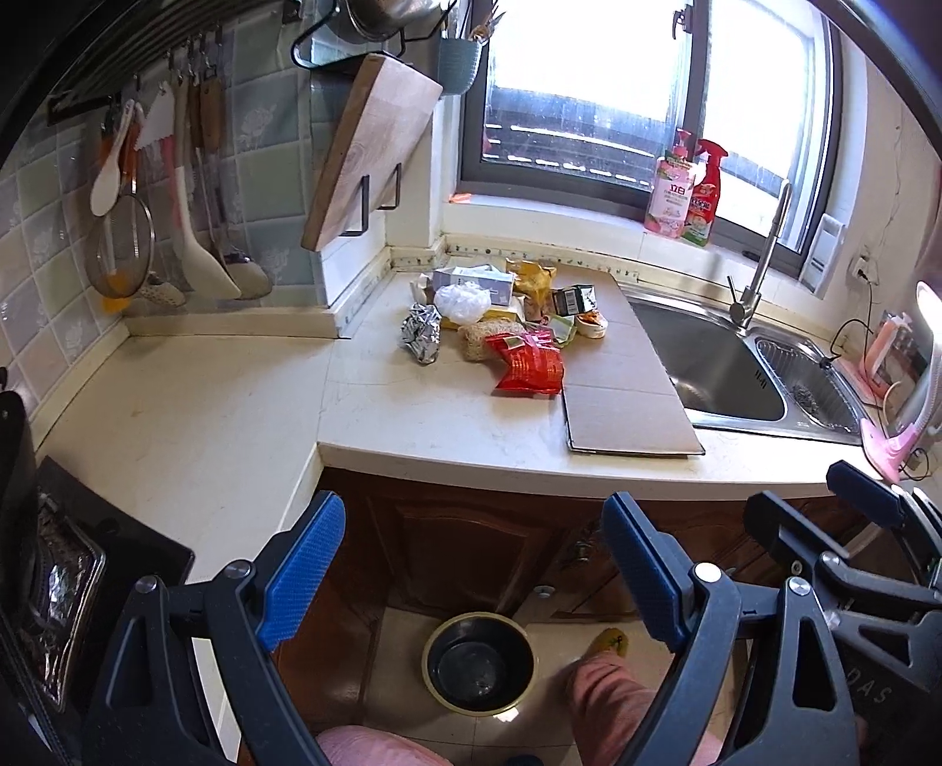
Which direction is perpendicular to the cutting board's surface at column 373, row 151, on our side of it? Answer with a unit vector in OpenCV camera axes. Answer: [0.90, 0.39, 0.20]
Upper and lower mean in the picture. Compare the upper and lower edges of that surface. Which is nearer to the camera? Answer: upper
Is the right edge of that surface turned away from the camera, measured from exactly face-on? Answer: yes
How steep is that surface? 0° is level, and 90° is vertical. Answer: 68°
